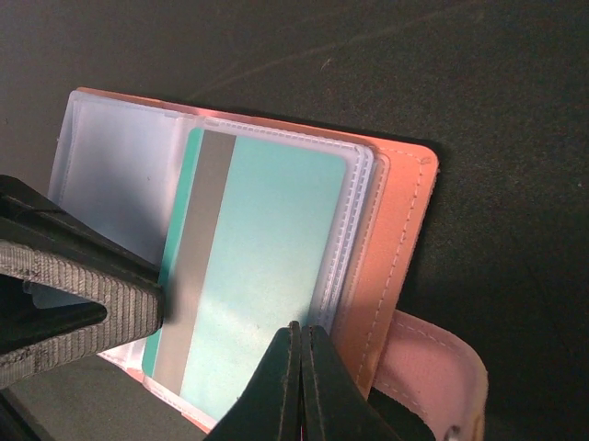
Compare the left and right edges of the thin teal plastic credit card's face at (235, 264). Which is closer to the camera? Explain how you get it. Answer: Normal (right, down, forward): (-0.44, -0.01, -0.90)
Result: the right edge
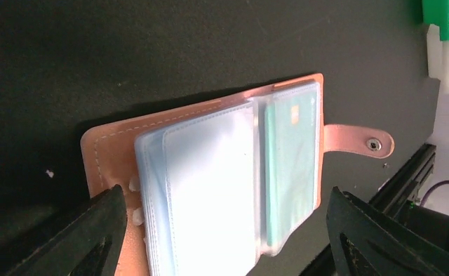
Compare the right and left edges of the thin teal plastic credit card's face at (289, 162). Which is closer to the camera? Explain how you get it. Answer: Normal (right, down, forward): (0.73, 0.19, -0.66)
Result: the left edge
